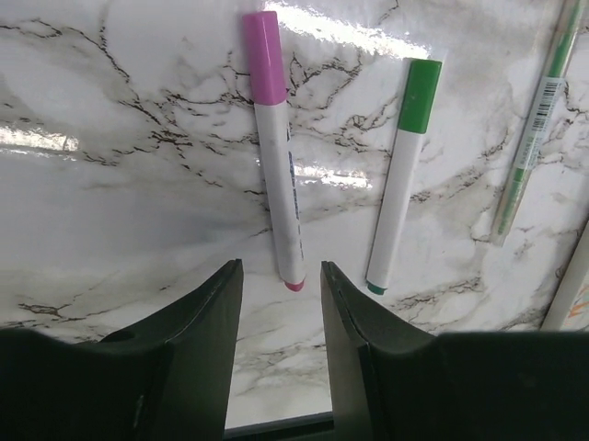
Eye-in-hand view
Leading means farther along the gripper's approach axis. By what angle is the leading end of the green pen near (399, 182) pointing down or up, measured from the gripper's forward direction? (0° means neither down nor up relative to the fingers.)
up by 69 degrees
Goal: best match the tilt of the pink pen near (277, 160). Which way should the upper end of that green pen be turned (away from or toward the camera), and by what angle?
turn it toward the camera by 10 degrees
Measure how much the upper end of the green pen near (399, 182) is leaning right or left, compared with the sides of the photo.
right by 13 degrees
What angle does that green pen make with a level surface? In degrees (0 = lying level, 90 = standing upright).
2 degrees
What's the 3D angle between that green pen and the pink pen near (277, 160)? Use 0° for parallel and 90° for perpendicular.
12 degrees
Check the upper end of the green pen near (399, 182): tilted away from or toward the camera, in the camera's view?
toward the camera
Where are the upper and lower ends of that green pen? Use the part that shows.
(427, 59) and (373, 293)
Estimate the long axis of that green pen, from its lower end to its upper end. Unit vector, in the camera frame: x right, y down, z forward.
[0.07, -0.88, -0.48]
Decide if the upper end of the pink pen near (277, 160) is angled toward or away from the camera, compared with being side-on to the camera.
toward the camera
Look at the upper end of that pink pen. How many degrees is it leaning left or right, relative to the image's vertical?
left by 8 degrees
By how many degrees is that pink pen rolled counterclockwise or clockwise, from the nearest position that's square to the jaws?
counterclockwise by 5 degrees
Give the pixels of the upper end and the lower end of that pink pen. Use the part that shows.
(257, 10) and (295, 291)
